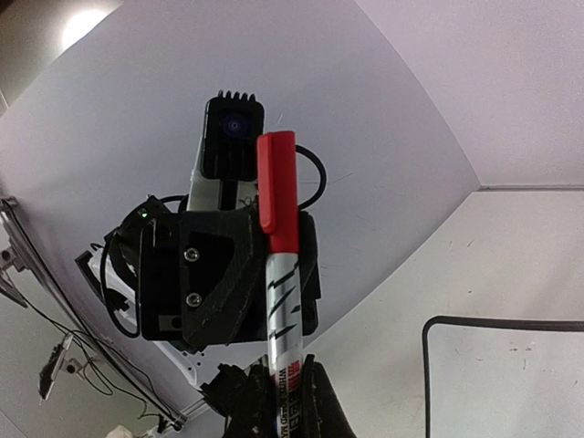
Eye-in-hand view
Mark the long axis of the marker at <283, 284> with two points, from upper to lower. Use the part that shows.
<277, 131> and <289, 437>
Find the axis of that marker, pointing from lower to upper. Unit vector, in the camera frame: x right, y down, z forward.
x=-0.04, y=-0.98, z=0.21
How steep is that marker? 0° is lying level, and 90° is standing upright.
49 deg.
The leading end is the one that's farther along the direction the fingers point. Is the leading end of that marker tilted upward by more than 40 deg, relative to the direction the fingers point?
Yes.
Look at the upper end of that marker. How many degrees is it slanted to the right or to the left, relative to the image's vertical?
2 deg left.
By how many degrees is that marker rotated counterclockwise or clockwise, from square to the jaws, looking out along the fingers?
2 deg CCW.
